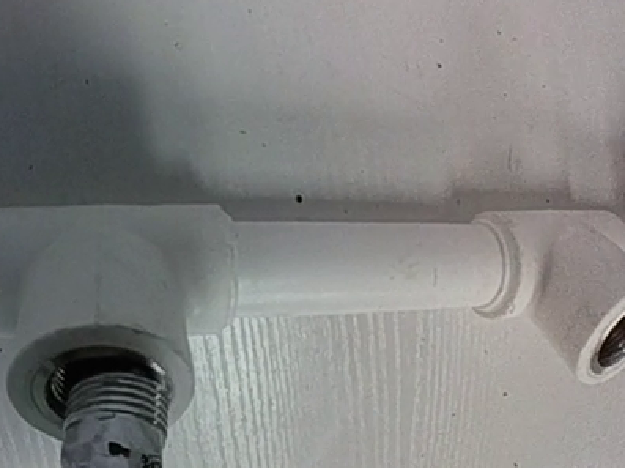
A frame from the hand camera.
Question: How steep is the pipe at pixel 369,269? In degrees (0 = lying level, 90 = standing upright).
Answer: 5°.

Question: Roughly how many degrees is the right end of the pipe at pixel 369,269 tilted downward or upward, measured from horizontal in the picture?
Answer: 2° upward.

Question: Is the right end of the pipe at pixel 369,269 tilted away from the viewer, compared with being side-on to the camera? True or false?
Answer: True.

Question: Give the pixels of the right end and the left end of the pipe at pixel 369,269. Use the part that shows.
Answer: 502,263 and 236,274

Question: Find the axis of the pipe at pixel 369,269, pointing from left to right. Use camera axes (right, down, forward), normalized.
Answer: (0.90, -0.01, 0.43)

